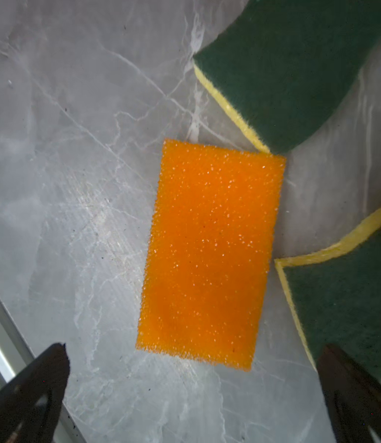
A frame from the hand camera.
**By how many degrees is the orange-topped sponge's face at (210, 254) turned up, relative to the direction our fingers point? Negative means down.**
24

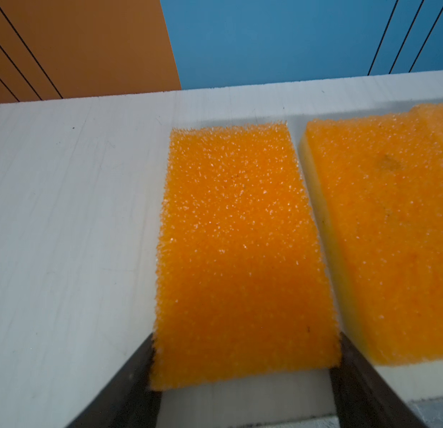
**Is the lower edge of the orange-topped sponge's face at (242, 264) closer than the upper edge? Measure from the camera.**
Yes

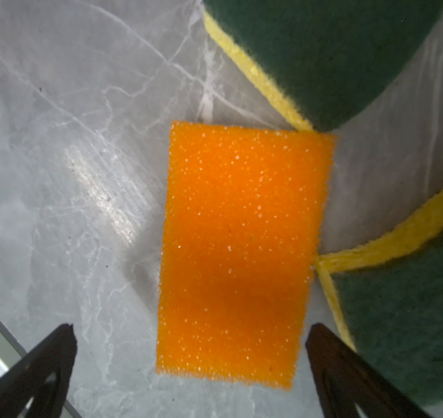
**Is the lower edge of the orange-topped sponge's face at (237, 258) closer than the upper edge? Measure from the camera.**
No

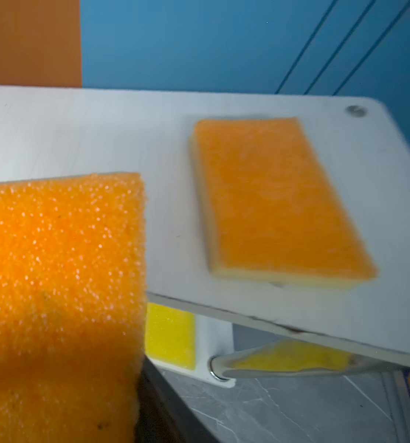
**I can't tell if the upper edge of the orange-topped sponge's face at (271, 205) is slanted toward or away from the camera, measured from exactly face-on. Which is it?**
Away from the camera

